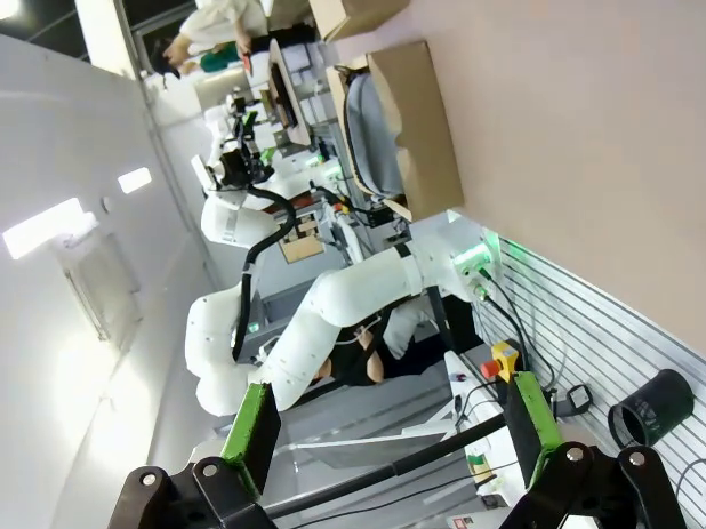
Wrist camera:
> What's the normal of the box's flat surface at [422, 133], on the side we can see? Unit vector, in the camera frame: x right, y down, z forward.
x=0.28, y=0.35, z=-0.89
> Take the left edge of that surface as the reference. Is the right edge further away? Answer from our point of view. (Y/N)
Y
